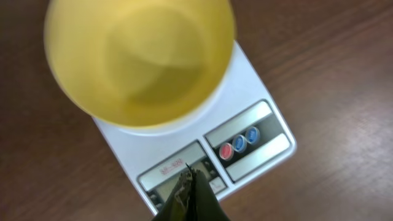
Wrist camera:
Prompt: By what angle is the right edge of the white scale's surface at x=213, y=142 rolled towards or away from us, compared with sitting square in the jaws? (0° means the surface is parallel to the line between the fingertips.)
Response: Away by 3°

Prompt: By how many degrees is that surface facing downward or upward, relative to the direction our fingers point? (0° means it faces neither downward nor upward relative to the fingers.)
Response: Up by 23°

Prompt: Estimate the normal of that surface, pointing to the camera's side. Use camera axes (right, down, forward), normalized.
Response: x=0.05, y=0.05, z=-1.00

